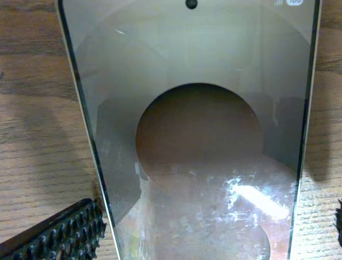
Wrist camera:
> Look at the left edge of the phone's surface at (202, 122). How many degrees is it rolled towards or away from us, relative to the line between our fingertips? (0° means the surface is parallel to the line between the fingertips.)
towards us by 4 degrees
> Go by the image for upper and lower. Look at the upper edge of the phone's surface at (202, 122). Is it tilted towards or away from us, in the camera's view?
towards us
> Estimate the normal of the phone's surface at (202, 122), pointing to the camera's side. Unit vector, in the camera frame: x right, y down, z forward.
[-0.11, 0.37, -0.92]
